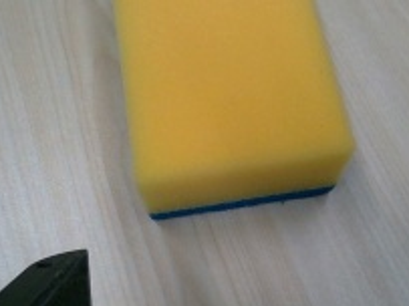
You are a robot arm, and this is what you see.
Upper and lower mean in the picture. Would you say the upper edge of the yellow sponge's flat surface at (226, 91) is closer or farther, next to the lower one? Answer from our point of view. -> farther
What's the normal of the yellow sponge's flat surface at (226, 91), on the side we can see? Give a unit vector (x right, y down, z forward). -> (-0.02, -0.44, -0.90)
